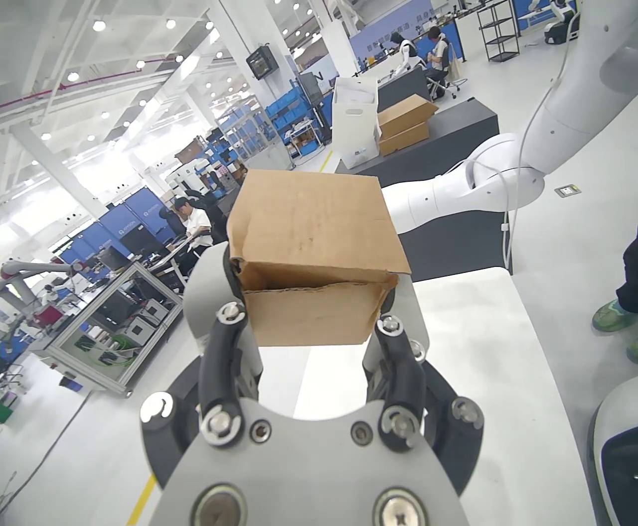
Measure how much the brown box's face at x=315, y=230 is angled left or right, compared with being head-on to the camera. 8° right
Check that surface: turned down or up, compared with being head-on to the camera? up
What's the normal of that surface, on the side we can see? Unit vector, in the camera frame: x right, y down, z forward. [0.11, -0.63, -0.77]
